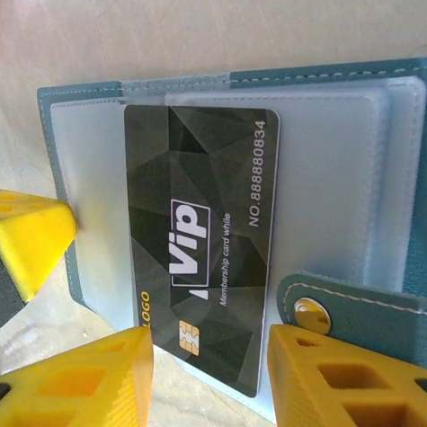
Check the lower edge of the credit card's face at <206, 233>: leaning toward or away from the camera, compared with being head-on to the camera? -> away
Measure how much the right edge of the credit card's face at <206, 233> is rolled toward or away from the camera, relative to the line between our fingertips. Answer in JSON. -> {"direction": "toward", "degrees": 37}
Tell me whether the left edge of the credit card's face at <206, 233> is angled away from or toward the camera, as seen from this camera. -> away
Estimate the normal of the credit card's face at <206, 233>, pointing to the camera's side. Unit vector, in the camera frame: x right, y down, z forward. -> x=-0.58, y=0.22, z=-0.78
